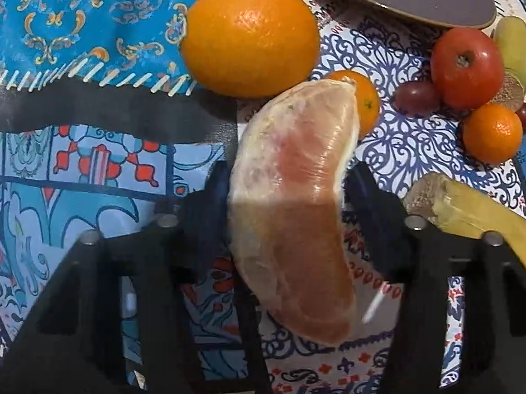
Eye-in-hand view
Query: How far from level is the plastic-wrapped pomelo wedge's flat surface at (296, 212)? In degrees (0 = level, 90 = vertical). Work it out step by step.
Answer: Normal (right, down, forward): (-0.21, -0.06, -0.97)
Up: (0.03, -0.18, -0.98)
Result: 16°
